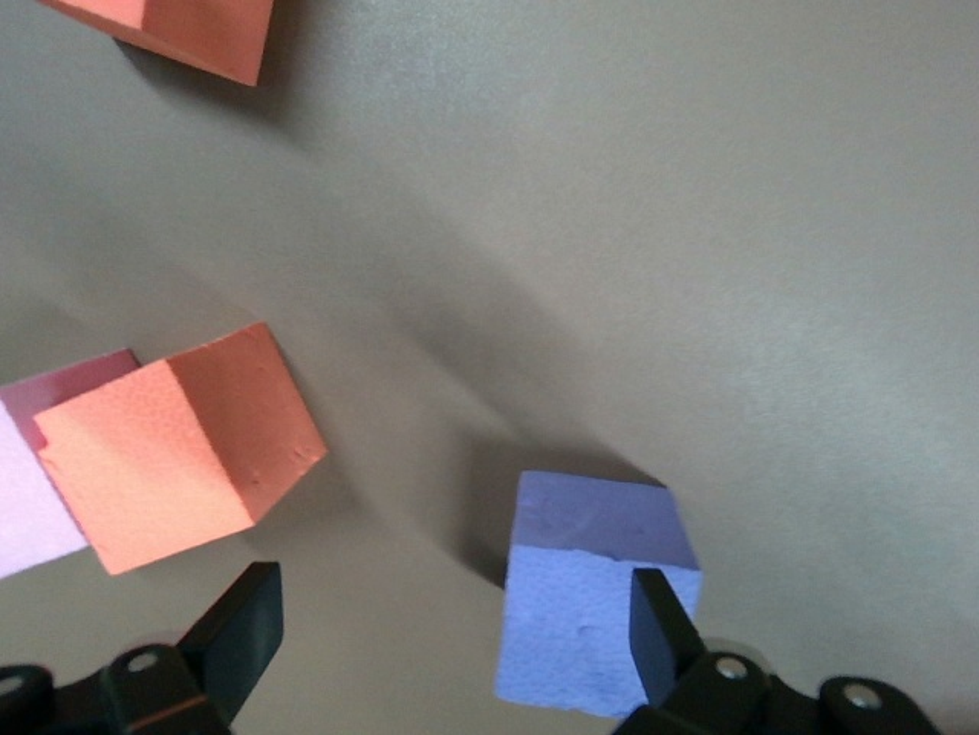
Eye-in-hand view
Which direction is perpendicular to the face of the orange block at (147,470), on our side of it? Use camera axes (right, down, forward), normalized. x=-0.11, y=0.22, z=-0.97
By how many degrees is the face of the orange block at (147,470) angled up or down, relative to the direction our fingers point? down by 8°
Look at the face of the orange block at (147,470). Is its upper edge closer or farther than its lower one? closer
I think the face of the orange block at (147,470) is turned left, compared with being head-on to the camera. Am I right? yes
